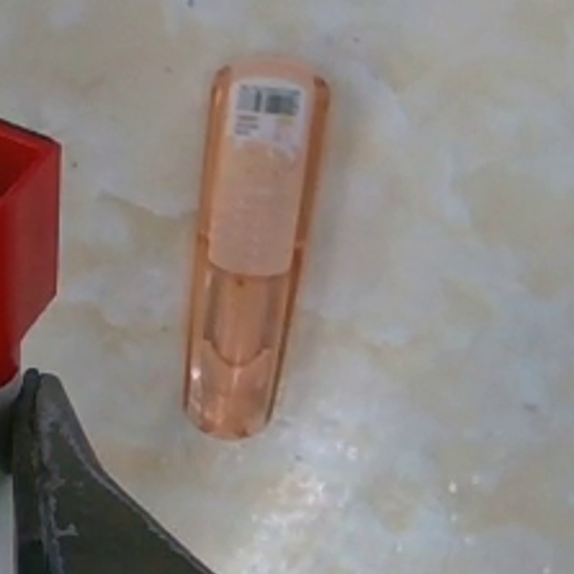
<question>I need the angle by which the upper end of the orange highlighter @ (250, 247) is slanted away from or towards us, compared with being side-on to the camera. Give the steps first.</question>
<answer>Ends: upper (281, 56); lower (218, 436)
Axis, lower to upper (right, down, forward): x=0.17, y=-0.99, z=-0.02
Result: 0°.</answer>
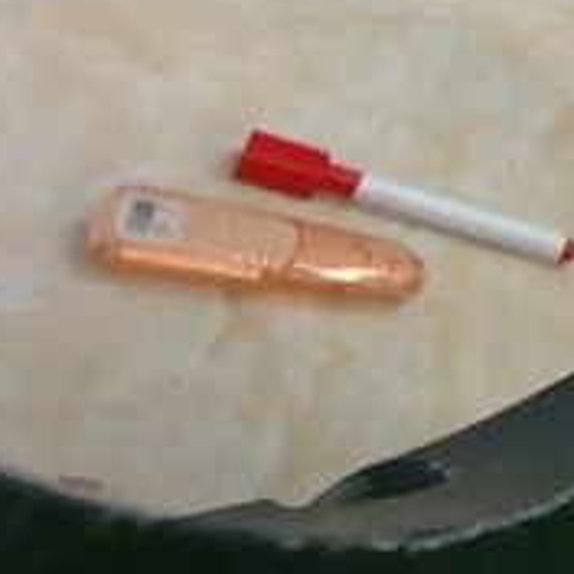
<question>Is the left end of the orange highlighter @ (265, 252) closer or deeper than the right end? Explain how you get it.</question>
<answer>Ends: left (88, 224); right (424, 278)
Axis, right to left (right, down, forward): x=-0.96, y=-0.21, z=-0.18
Result: Closer.</answer>
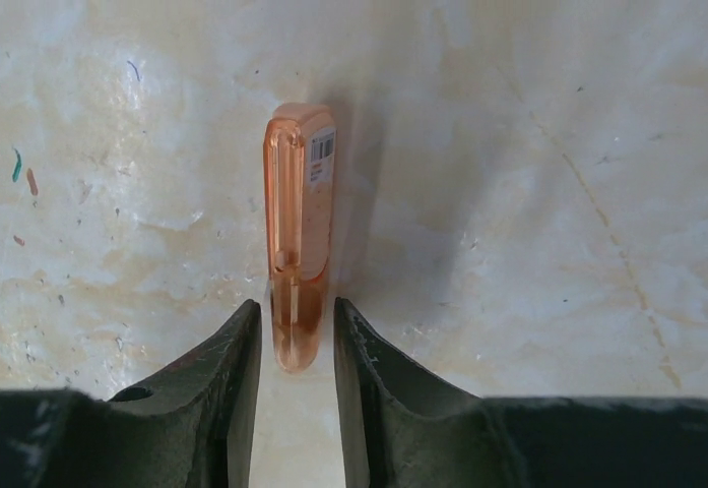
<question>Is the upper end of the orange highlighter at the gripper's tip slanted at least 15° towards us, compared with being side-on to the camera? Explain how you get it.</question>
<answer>Ends: upper (301, 103); lower (299, 372)
Axis, lower to upper (right, down, forward): x=0.07, y=-0.87, z=-0.49
Result: Yes.</answer>
